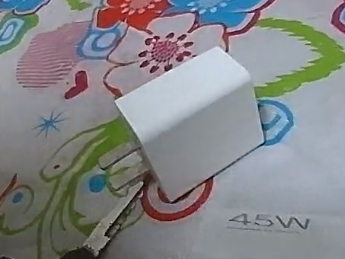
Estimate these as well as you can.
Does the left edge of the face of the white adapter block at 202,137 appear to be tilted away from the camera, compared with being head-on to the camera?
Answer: No
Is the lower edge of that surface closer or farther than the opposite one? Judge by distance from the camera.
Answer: Farther
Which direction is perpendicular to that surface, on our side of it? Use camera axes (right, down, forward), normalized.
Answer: [0.44, 0.54, -0.72]
